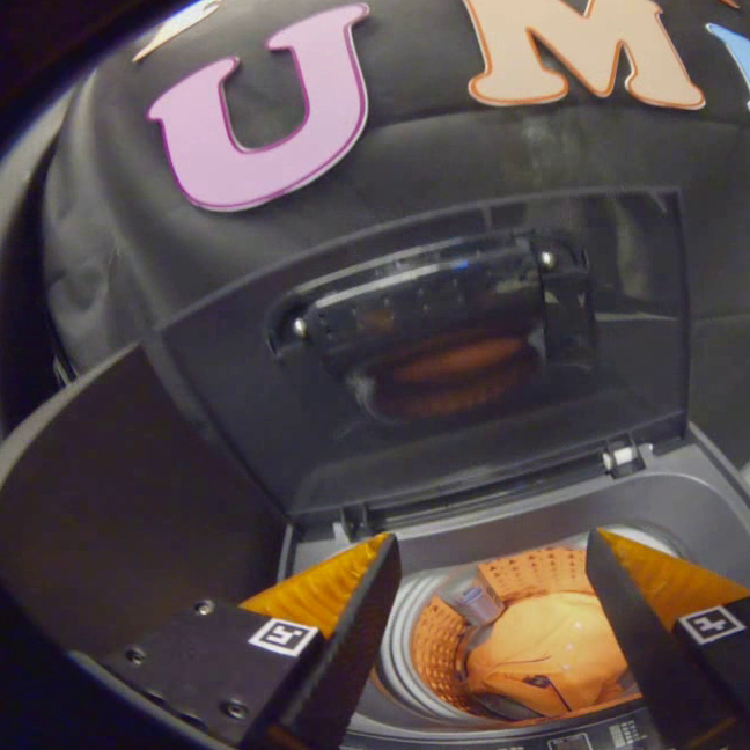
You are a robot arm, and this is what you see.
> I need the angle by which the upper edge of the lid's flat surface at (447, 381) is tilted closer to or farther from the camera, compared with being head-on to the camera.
30 degrees closer
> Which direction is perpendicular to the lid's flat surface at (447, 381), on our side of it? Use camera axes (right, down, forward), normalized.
x=-0.08, y=0.49, z=-0.87
